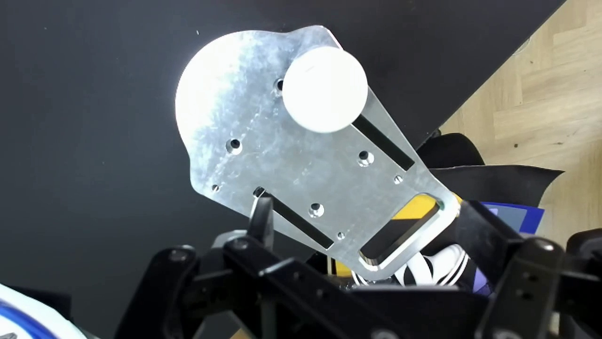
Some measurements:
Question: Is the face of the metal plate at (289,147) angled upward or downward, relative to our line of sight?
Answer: Downward

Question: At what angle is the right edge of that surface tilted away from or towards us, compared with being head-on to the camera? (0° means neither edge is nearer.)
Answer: 2° towards us

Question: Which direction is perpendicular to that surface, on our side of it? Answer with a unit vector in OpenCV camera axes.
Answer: (-0.01, 0.35, -0.94)

